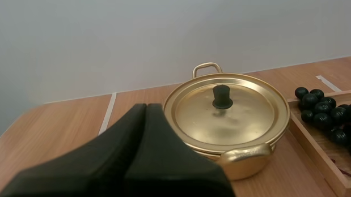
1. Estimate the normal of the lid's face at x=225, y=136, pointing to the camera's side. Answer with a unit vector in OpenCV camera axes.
(-0.15, -0.80, -0.58)
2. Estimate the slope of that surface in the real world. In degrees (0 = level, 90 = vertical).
1 degree
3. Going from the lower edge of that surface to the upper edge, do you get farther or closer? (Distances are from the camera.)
Farther
